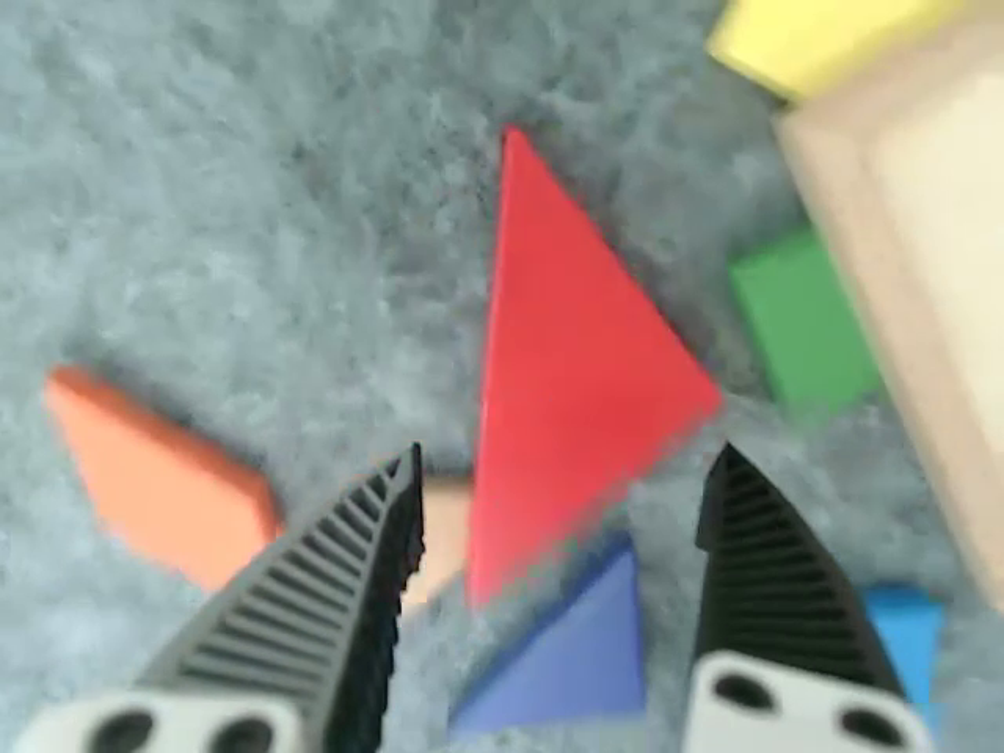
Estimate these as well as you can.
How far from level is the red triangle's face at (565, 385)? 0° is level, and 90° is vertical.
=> 2°
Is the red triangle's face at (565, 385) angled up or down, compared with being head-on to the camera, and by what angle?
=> 19° down
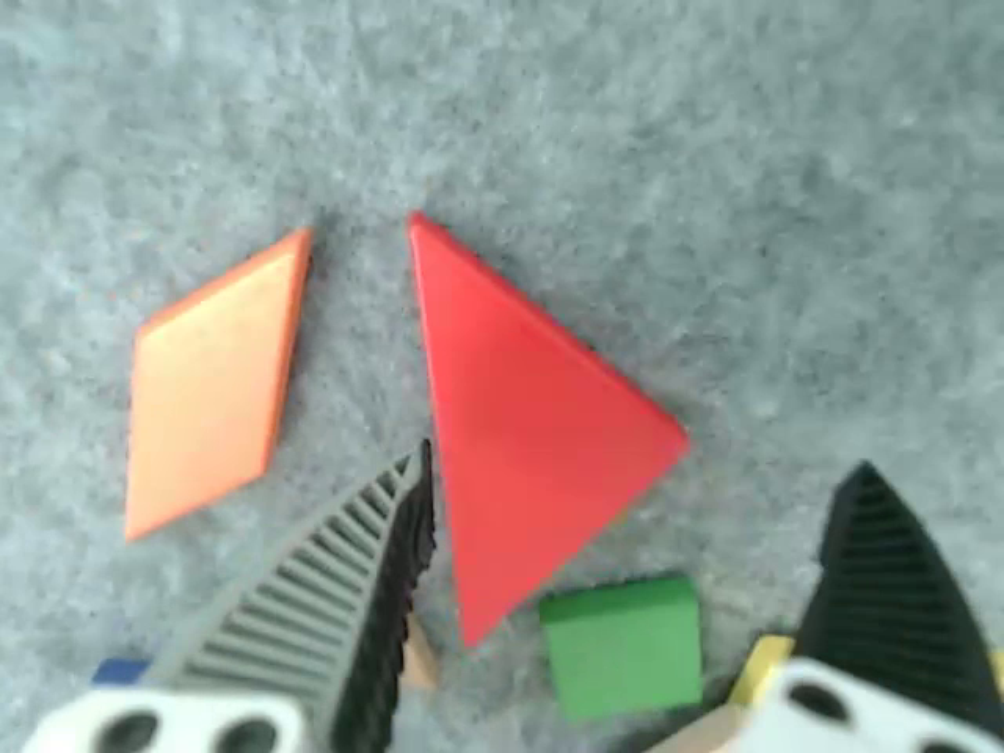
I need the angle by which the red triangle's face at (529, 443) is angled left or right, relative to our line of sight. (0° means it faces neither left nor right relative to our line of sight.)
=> 6° right
